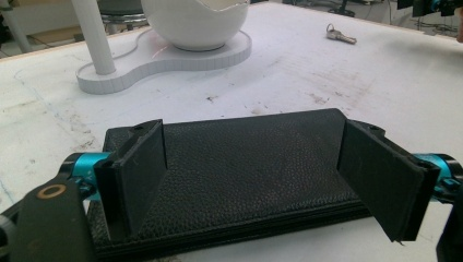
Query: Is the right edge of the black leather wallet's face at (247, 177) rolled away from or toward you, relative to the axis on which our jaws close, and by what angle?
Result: 2° away
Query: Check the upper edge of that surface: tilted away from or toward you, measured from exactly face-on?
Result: away
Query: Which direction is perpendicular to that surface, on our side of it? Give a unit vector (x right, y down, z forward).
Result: [0.04, -0.77, -0.63]
